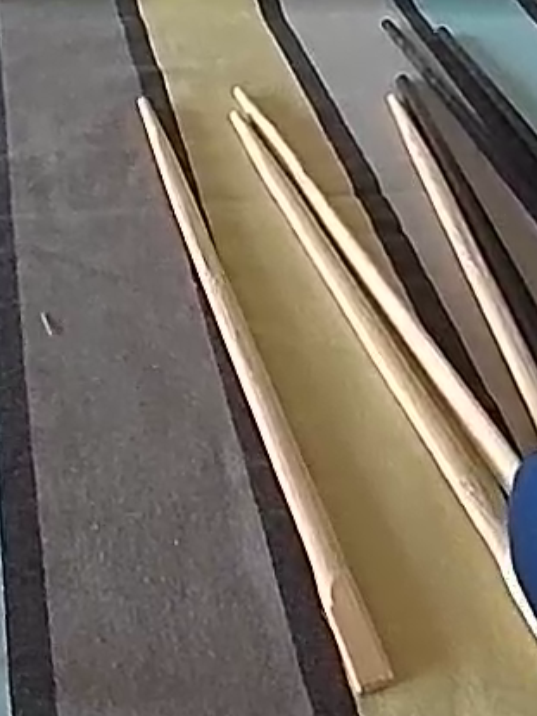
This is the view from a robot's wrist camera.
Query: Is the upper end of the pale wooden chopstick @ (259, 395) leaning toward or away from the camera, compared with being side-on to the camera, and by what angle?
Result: away by 44°
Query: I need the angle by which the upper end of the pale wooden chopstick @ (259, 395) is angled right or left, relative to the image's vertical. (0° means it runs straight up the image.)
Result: left by 22°
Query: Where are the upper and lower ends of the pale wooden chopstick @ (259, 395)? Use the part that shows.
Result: (140, 98) and (377, 690)
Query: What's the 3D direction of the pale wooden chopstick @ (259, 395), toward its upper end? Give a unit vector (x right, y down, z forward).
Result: (-0.29, -0.69, 0.66)
